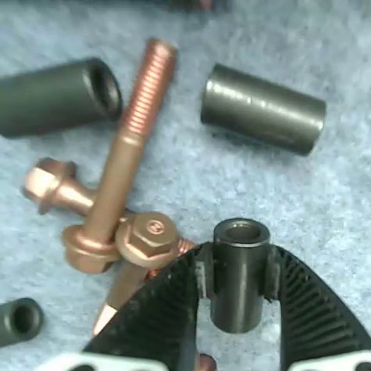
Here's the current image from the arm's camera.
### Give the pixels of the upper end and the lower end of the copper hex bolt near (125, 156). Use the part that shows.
(168, 44) and (81, 271)

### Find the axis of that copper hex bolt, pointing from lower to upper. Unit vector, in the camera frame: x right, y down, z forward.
(0.37, -0.87, -0.33)

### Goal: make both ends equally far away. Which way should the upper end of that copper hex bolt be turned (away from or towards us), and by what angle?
Turn it 20 degrees away from us

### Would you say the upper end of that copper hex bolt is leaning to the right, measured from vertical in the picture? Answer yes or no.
Yes

